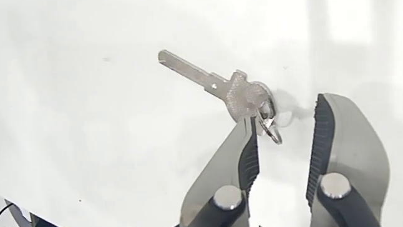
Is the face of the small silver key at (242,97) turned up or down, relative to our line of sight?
Down
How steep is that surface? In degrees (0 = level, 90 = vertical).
10 deg
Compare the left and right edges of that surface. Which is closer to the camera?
Right
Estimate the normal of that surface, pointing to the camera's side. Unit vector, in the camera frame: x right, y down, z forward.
(-0.50, 0.28, -0.82)
